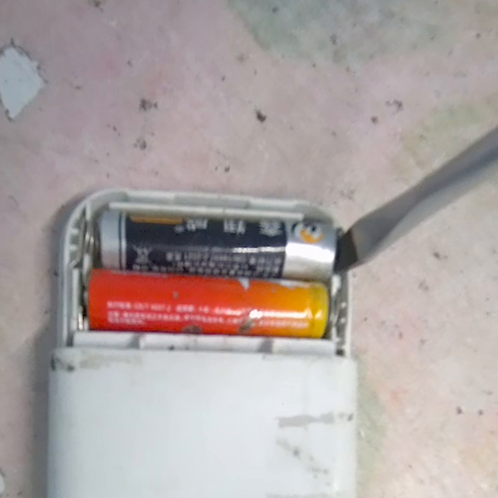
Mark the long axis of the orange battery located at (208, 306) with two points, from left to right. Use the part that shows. (88, 302) and (328, 311)
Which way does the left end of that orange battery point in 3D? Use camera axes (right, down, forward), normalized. [-0.97, -0.06, -0.24]
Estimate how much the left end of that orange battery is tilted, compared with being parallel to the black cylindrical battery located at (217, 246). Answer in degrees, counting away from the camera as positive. -2
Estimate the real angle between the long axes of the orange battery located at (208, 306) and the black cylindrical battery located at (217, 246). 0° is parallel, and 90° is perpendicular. 2 degrees.
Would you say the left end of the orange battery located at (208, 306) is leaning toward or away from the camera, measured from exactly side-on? Toward.
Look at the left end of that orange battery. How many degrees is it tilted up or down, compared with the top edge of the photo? Up by 2 degrees.
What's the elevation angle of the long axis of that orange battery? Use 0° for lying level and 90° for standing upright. 3 degrees.
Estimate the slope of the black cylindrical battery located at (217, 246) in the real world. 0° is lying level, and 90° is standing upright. 2 degrees.
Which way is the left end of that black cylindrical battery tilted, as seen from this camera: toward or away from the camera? Toward.
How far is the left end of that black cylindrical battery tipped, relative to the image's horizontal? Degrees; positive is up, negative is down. 4
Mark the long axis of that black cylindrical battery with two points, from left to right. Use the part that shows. (98, 237) and (335, 255)
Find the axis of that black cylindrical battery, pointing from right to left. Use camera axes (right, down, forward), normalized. [-0.98, -0.08, -0.20]
